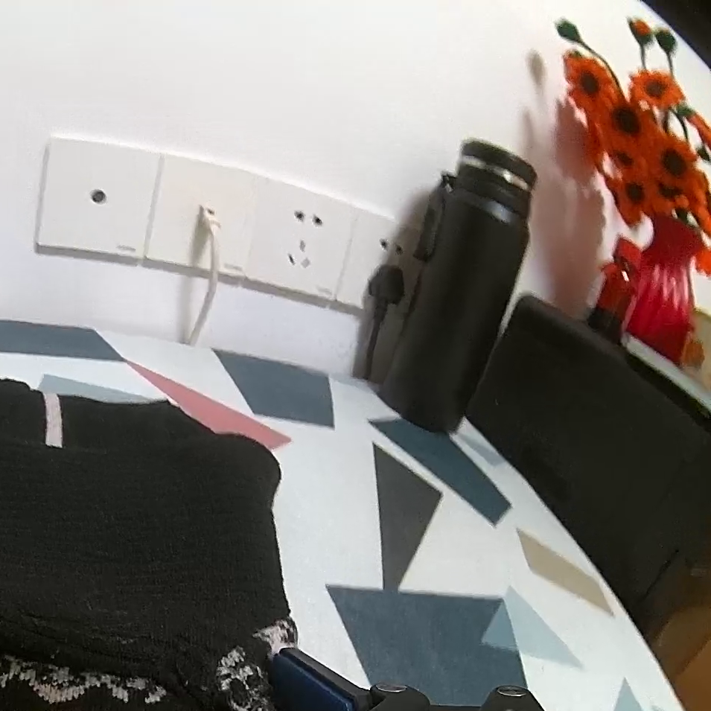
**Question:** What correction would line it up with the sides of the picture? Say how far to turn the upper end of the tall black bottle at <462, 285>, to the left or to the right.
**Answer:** Turn it to the left by 15°

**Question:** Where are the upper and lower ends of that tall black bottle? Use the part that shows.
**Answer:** <491, 144> and <418, 425>

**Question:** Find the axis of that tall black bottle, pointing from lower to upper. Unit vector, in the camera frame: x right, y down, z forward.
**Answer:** x=0.30, y=-0.93, z=-0.21

